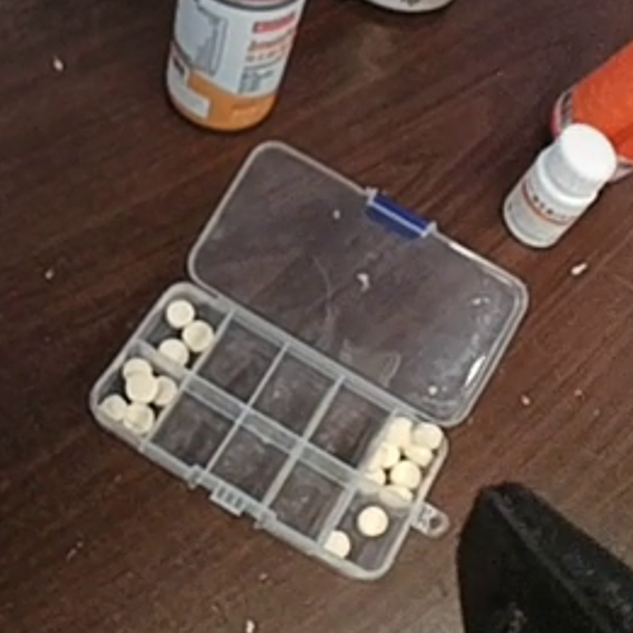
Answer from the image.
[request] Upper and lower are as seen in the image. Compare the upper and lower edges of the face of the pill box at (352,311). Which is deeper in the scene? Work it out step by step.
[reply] Normal (right, down, forward): x=0.26, y=-0.42, z=-0.87
Result: the upper edge
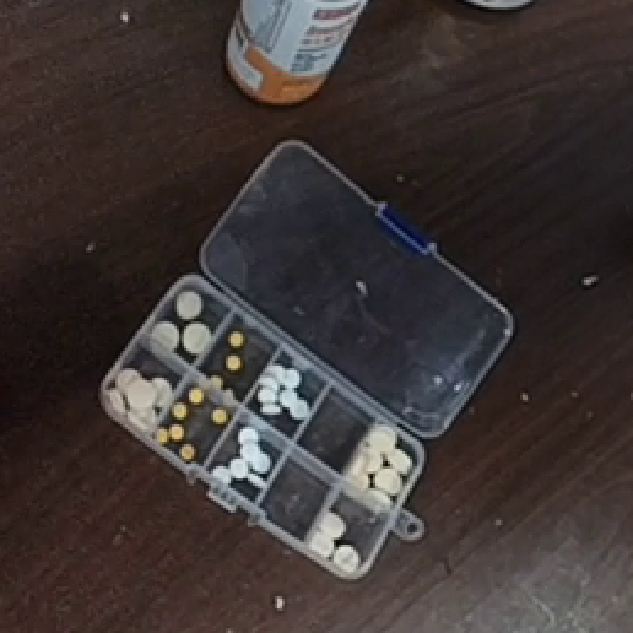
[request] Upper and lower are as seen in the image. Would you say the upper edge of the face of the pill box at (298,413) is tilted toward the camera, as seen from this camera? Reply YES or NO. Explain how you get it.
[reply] Normal (right, down, forward): x=0.18, y=-0.31, z=-0.93
Result: NO
